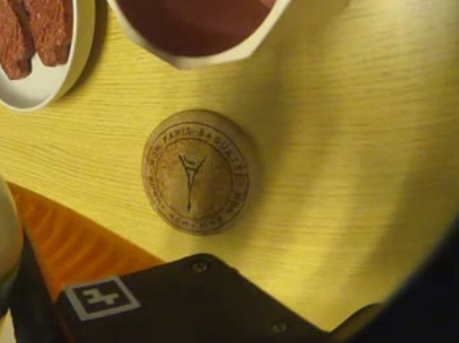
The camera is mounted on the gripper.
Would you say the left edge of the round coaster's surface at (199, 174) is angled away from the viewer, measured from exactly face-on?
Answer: Yes.
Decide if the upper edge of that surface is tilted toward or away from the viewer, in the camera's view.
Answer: Toward the viewer.
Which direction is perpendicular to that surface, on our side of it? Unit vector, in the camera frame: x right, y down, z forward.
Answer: [-0.50, 0.36, -0.79]
